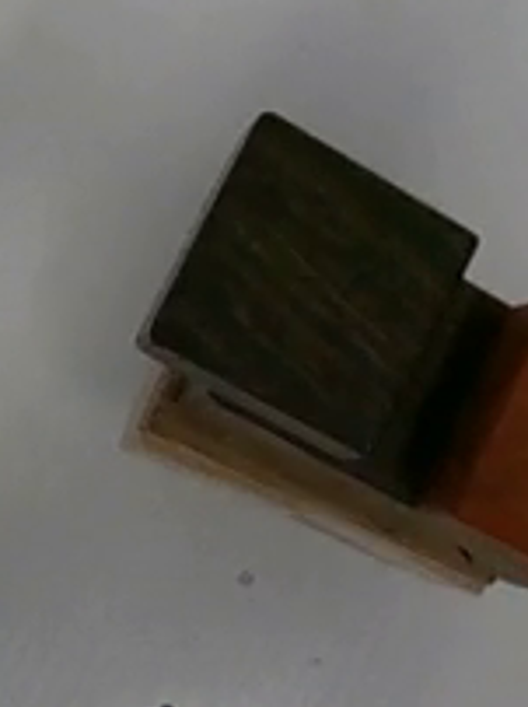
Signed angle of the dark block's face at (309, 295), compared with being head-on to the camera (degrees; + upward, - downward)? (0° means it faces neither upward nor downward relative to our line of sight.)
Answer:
7
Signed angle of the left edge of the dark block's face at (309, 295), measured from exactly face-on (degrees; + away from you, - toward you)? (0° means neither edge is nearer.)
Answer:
-13
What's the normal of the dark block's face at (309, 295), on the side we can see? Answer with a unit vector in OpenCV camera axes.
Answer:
[0.20, -0.08, -0.98]
